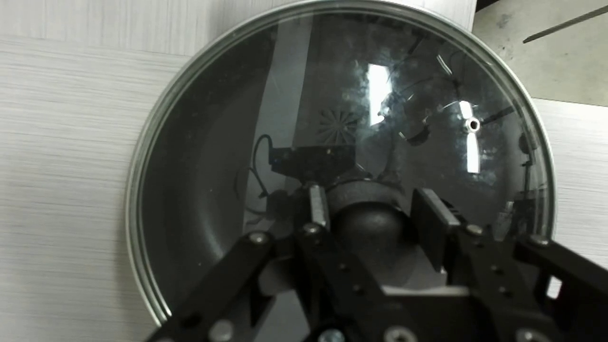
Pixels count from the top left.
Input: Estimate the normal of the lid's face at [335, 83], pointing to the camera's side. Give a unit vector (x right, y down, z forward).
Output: [-0.07, 0.07, -0.99]
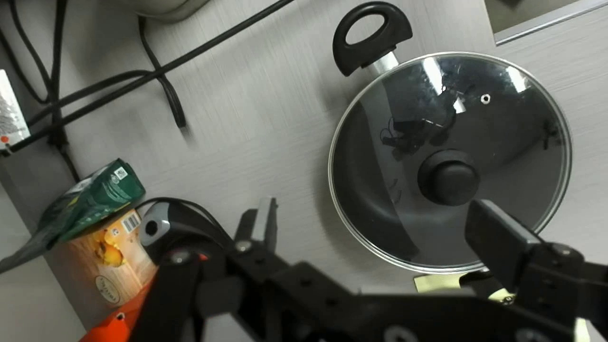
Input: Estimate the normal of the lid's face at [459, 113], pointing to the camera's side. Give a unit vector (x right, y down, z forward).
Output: [-0.32, 0.30, -0.90]
